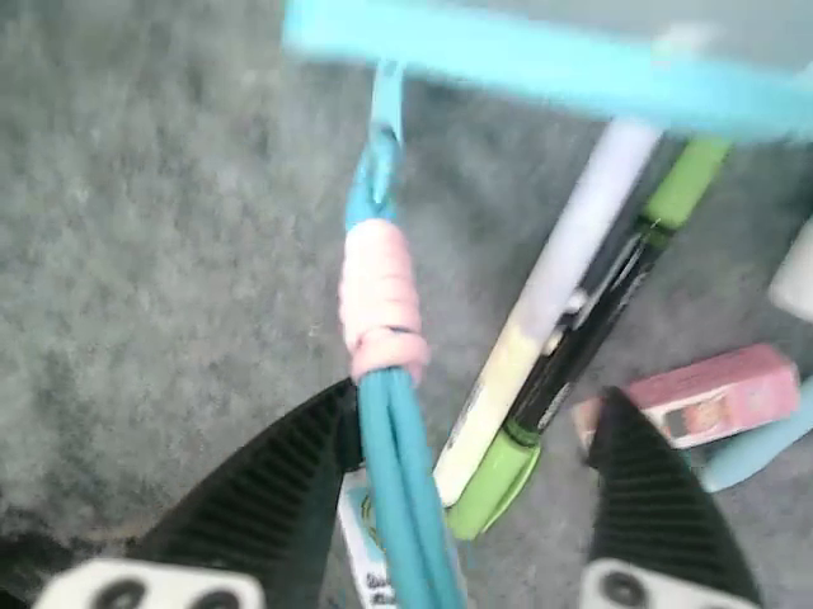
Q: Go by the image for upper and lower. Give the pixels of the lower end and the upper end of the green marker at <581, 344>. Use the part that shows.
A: <457, 537> and <716, 136>
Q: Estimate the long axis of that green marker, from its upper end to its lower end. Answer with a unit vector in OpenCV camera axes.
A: x=-0.40, y=0.83, z=0.39
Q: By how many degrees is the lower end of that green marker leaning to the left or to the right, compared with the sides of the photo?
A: left by 33°
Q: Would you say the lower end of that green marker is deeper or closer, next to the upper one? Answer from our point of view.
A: deeper
